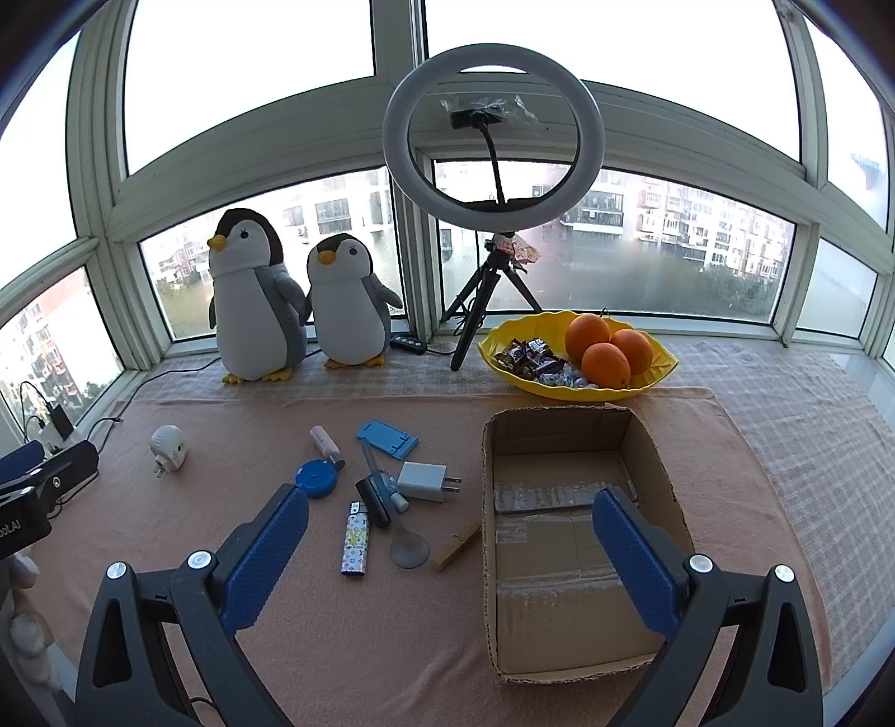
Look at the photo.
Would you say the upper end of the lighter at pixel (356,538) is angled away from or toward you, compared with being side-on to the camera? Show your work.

Ends: upper (360,502); lower (352,575)
Axis, lower to upper (right, down, forward): [-0.05, -0.55, 0.83]
Result: Away from me.

